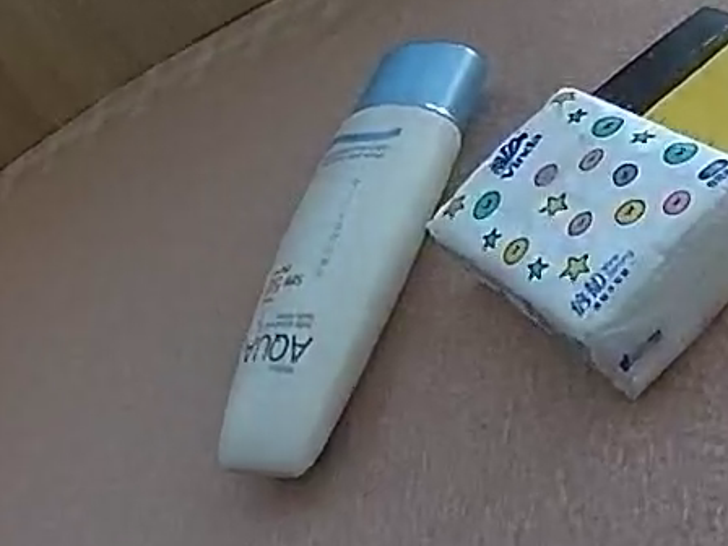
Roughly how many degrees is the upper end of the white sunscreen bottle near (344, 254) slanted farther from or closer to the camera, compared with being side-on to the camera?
25 degrees farther.
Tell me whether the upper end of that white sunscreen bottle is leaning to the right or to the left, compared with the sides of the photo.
Right.
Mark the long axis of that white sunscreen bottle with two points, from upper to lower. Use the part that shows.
(445, 36) and (259, 479)
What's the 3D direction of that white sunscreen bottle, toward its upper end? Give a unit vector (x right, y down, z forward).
x=0.34, y=-0.86, z=0.38
